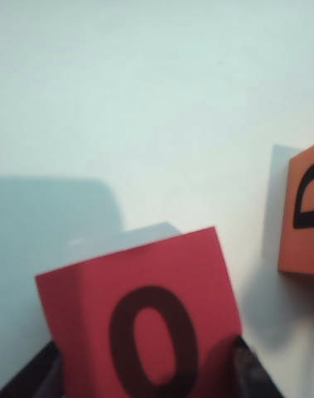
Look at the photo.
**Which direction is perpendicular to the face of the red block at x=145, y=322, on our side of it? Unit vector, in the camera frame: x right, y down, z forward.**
x=0.11, y=-0.17, z=-0.98

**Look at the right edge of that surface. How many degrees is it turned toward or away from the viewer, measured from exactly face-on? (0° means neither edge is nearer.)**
Away from the viewer by 5 degrees

